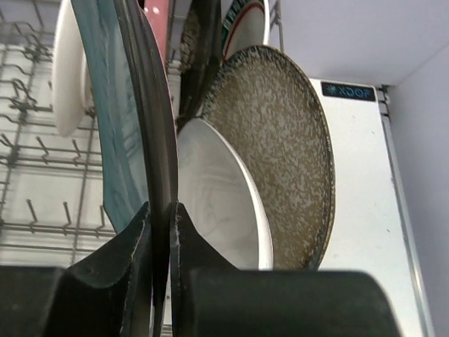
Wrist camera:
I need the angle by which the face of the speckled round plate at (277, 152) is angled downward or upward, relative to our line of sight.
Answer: 2 degrees downward
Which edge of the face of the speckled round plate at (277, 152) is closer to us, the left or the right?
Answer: the right edge
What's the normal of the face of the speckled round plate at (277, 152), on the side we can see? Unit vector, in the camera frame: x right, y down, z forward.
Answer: [-0.90, 0.04, -0.43]
